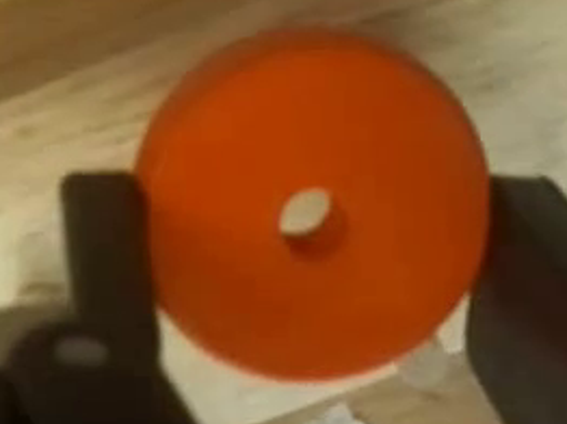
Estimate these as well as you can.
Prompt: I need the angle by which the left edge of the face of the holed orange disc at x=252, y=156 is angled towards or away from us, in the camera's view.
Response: Towards us by 4 degrees

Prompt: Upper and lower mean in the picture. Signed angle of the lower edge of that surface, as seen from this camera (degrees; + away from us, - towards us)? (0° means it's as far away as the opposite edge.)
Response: 6

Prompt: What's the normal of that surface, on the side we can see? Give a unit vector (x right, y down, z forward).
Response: [0.08, 0.14, -0.99]

